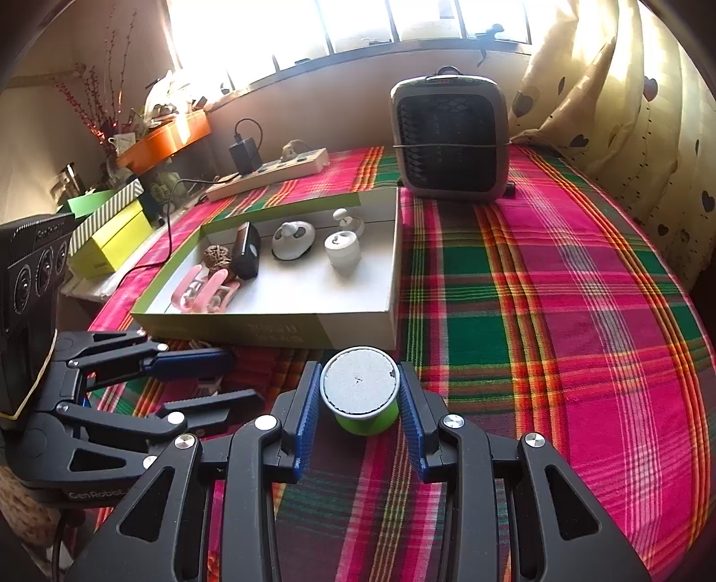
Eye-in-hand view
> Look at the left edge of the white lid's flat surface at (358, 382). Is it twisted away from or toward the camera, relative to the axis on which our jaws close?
Away from the camera.
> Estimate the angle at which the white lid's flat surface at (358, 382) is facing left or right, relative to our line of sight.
Left by 10°.
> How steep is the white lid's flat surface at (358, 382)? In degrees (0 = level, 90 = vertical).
4°.
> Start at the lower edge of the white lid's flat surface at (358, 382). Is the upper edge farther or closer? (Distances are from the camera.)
Farther.
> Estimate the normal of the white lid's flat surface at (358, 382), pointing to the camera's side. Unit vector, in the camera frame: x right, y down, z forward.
x=-0.16, y=-0.68, z=-0.72
